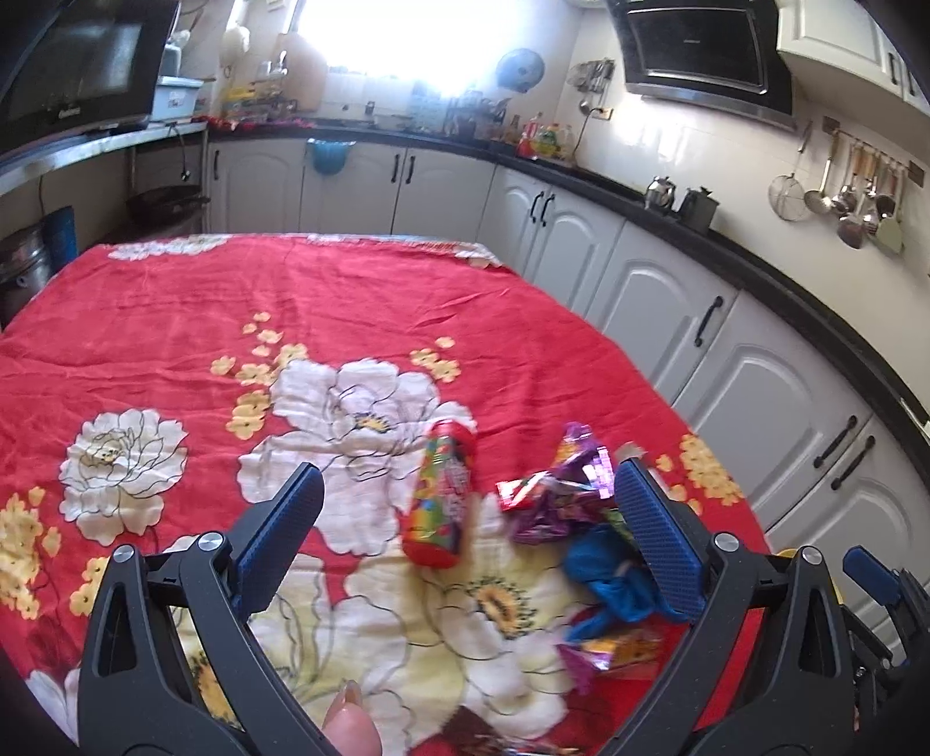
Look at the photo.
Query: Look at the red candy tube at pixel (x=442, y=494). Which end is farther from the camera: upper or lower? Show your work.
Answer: Ends: upper (x=455, y=420); lower (x=429, y=567)
Axis, lower to upper (right, down, forward): [0.11, -0.62, 0.78]
Result: upper
